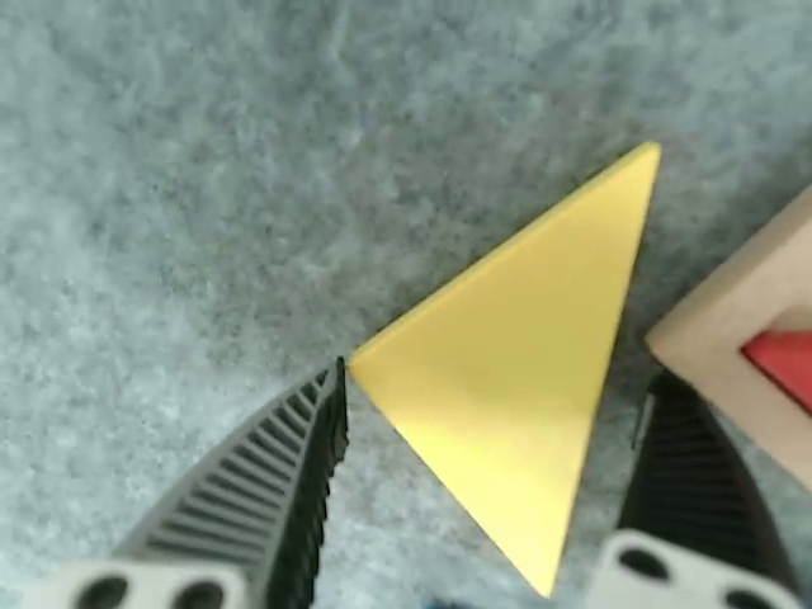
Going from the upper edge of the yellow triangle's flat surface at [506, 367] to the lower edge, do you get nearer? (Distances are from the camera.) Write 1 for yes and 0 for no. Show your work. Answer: Normal (right, down, forward): [-0.13, 0.33, -0.93]
Result: 0
